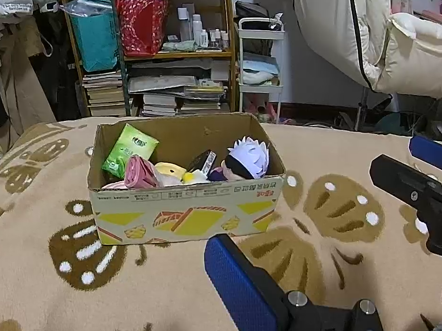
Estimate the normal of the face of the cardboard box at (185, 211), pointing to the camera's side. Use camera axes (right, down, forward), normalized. (0.24, 0.65, -0.72)
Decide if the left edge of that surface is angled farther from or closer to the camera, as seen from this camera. closer to the camera
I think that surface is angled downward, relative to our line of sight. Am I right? yep
